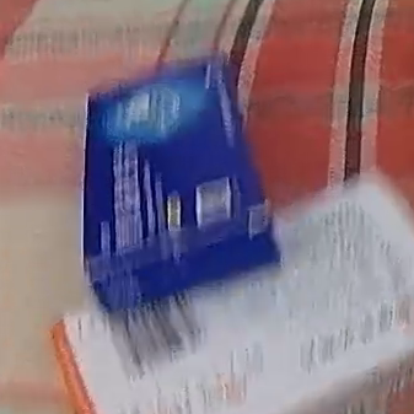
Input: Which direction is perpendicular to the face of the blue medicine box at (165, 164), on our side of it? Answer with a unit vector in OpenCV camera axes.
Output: [-0.26, -0.80, -0.54]
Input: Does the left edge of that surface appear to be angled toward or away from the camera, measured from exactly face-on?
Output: Away from the camera.
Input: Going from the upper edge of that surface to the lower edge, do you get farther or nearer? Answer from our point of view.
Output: Nearer.
